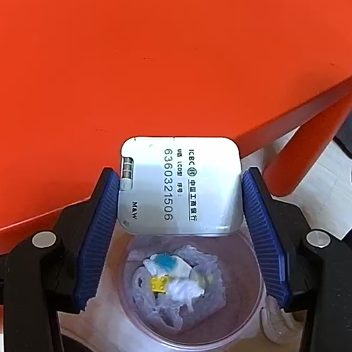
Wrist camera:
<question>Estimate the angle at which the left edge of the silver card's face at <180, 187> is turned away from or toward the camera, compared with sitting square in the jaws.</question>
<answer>toward the camera by 3 degrees</answer>
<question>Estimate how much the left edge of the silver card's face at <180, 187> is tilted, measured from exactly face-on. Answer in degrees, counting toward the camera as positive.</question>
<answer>4</answer>
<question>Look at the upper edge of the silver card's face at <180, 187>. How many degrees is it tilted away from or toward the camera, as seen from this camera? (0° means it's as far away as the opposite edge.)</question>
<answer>away from the camera by 13 degrees</answer>
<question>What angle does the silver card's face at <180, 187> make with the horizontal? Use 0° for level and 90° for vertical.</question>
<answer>13 degrees</answer>
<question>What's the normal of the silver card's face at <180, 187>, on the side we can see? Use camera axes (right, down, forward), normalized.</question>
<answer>x=0.05, y=-0.26, z=-0.97</answer>
